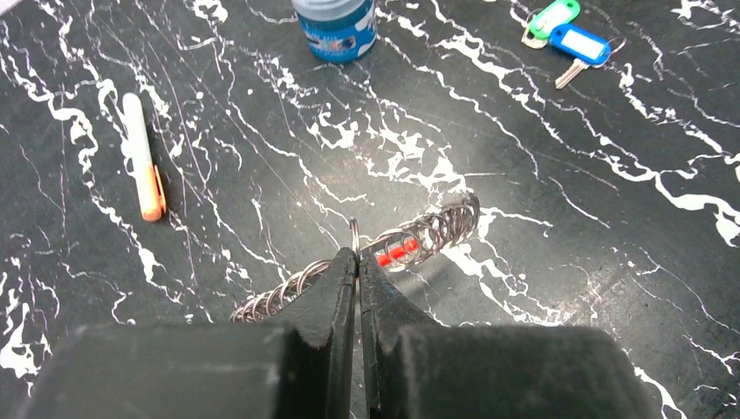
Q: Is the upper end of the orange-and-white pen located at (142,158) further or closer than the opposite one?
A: further
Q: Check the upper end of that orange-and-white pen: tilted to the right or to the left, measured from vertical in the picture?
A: left
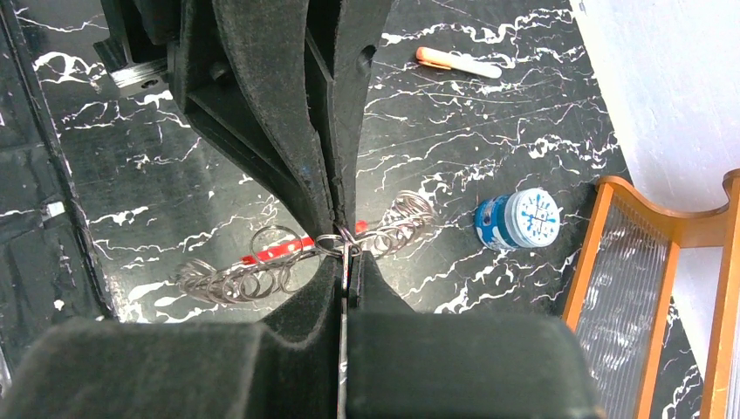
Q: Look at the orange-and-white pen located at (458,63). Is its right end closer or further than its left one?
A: further
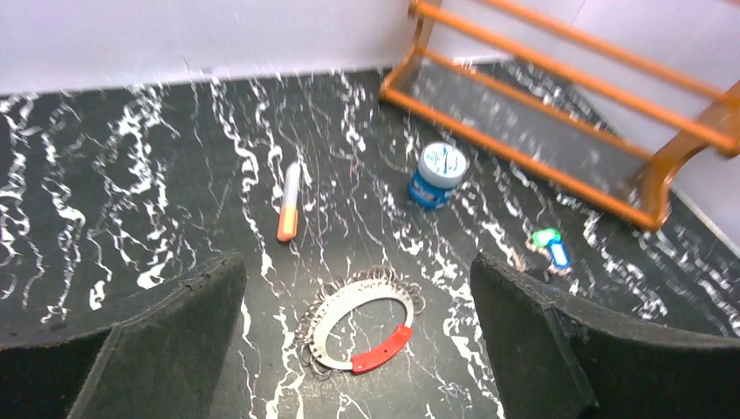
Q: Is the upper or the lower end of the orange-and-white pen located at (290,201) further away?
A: upper
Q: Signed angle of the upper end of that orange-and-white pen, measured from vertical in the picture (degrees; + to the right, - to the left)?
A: 5
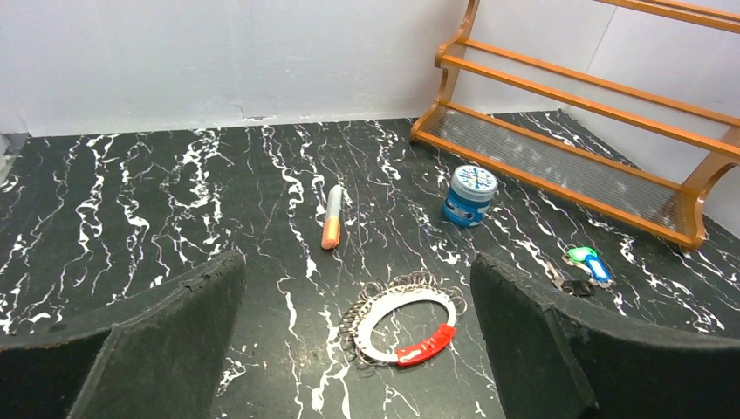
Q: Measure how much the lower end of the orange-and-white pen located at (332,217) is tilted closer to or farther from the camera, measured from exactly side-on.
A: 48 degrees closer
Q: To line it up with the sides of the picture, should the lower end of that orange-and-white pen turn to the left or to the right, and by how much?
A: turn it 5 degrees right
